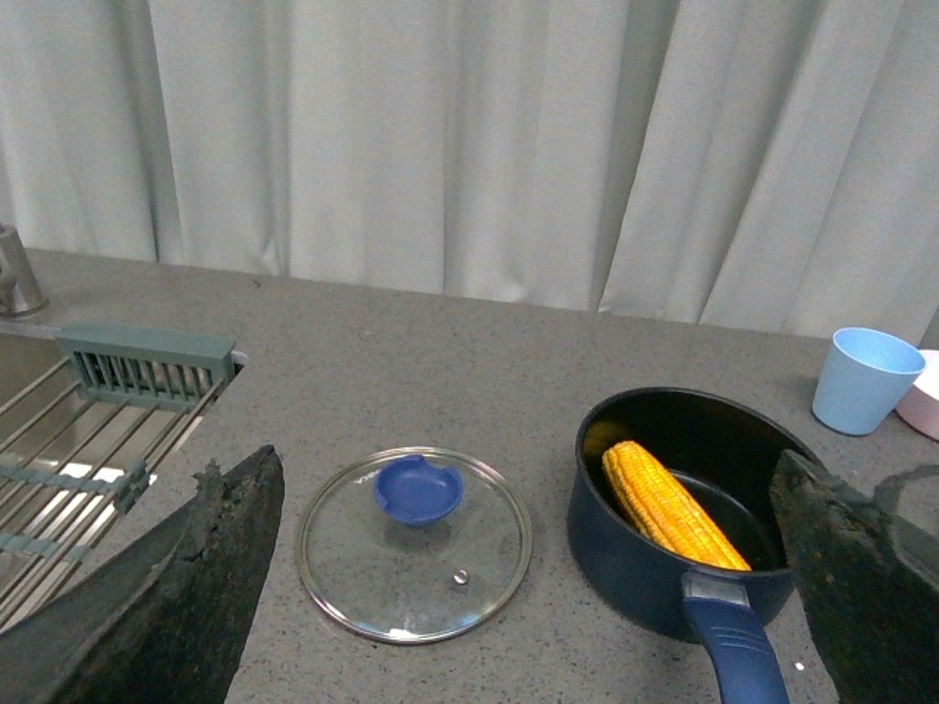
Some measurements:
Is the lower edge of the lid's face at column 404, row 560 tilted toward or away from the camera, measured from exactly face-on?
toward
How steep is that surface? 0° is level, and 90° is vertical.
0°
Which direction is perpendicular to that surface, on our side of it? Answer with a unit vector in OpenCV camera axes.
(0.06, -0.84, -0.54)
